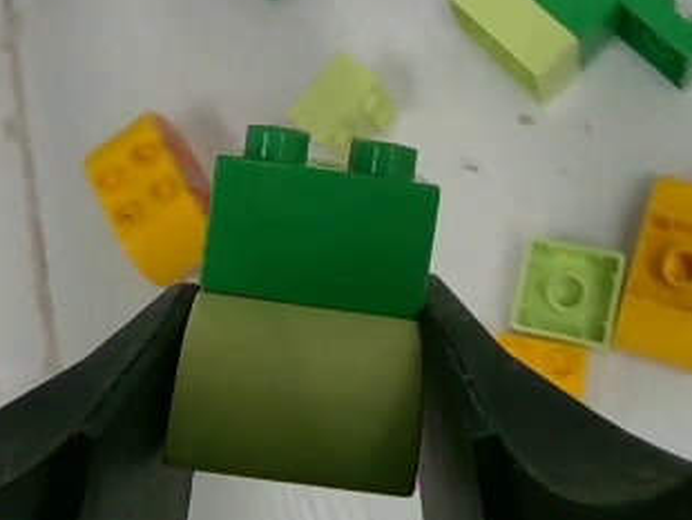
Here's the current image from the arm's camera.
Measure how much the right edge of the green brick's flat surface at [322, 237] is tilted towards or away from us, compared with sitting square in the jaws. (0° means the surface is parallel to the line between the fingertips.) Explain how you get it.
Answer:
Normal (right, down, forward): [-0.01, -0.10, -1.00]
Line between the fingertips: [1.00, -0.01, 0.00]
Result: 0 degrees
